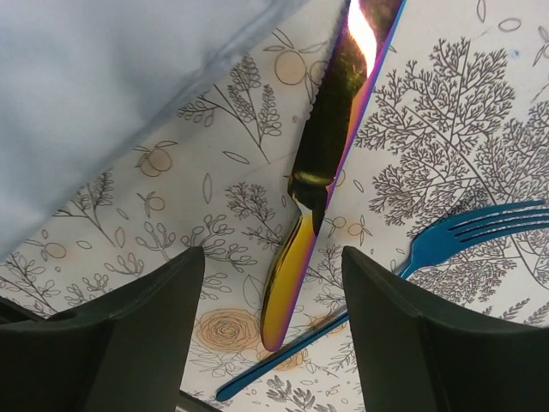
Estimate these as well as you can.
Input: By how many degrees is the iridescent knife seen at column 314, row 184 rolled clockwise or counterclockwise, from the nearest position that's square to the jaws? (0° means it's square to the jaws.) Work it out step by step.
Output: Ends: upper column 369, row 3; lower column 264, row 348
Axis, lower to upper (right, down, forward): (0.21, -0.85, -0.48)
Fingers: (0.01, -0.76, 0.65)
Result: clockwise by 13 degrees
